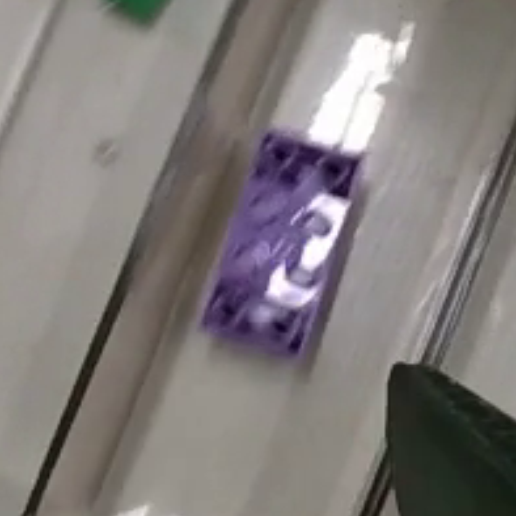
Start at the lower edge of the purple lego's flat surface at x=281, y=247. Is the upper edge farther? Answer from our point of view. Yes
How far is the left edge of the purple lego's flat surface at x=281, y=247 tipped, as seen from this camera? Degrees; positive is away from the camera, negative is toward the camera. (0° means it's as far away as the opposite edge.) 4
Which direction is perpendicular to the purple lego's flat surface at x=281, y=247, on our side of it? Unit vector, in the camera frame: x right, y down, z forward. x=-0.09, y=-0.17, z=-0.98
